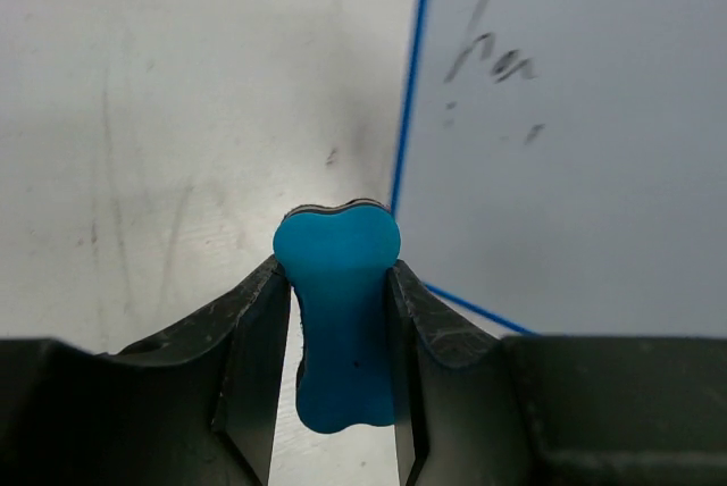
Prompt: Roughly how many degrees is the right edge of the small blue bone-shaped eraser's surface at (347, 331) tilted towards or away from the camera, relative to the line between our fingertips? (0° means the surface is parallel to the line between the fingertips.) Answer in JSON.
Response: {"direction": "away", "degrees": 1}

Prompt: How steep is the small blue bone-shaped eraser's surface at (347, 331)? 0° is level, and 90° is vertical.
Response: 29 degrees

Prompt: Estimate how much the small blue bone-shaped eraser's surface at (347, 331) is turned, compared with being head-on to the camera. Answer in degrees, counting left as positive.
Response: 0

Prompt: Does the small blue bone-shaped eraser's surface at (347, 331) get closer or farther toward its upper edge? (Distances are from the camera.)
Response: closer

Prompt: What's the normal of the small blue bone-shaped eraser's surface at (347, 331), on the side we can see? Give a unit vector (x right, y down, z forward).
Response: (0.03, 0.22, -0.98)

